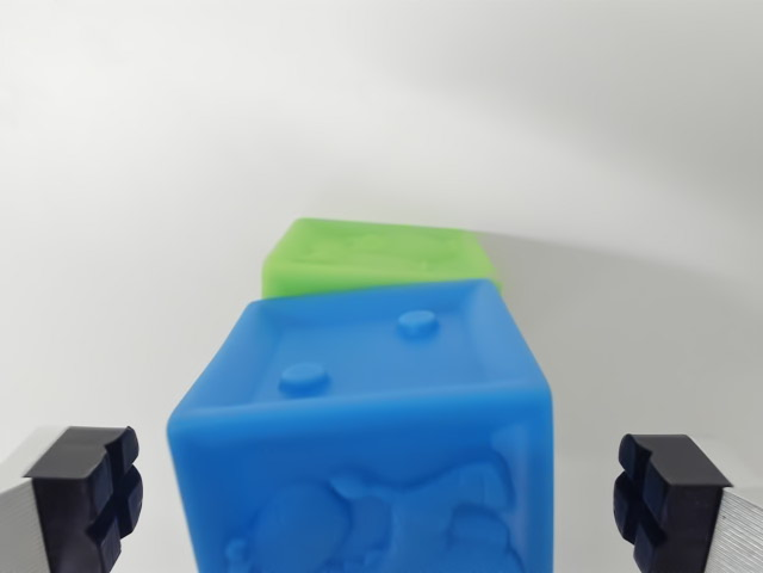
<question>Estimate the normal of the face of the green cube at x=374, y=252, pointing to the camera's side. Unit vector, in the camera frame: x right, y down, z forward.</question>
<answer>(0.07, -0.94, -0.33)</answer>
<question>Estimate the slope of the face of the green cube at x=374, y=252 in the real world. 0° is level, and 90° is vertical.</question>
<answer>88 degrees.</answer>
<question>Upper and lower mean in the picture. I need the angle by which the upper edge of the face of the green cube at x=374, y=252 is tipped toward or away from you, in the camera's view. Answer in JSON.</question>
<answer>{"direction": "away", "degrees": 74}</answer>
